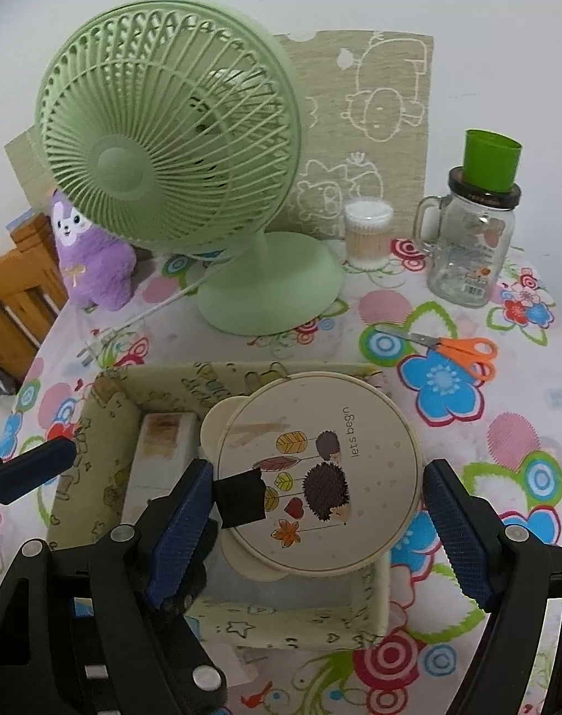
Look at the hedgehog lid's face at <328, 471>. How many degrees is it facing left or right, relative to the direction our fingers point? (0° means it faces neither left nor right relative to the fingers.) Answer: 4° left
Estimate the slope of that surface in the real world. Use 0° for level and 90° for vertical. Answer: 12°
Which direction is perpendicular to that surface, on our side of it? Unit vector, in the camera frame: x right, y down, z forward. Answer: x=-0.16, y=-0.43, z=-0.89
